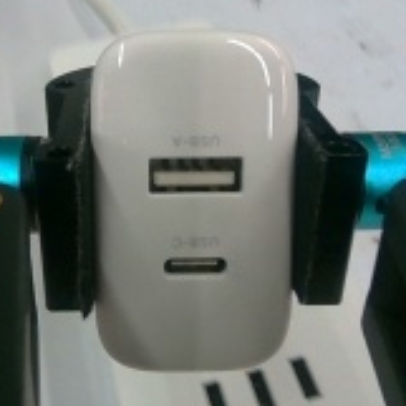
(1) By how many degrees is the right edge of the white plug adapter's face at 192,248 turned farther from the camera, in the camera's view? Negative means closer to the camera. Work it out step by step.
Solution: Normal (right, down, forward): x=0.08, y=0.23, z=-0.97
Result: 3
